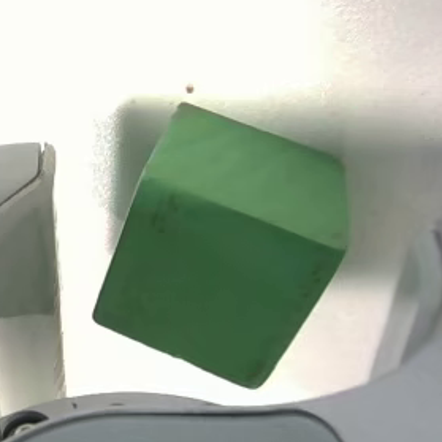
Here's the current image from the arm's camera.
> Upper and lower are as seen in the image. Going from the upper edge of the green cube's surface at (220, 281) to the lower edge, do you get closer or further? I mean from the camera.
Further
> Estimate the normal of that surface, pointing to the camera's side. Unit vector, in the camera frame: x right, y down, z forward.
[-0.09, 0.46, -0.88]
